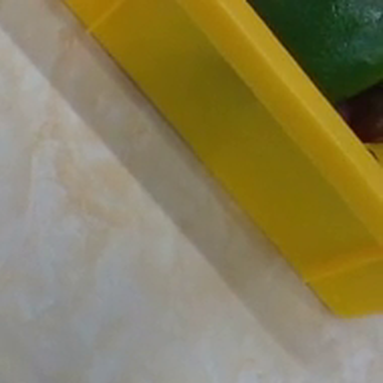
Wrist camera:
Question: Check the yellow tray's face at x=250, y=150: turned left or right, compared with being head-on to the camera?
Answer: Left

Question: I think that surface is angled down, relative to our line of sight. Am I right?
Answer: Yes

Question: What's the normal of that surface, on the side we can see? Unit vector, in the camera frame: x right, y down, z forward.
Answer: [-0.55, 0.64, -0.54]

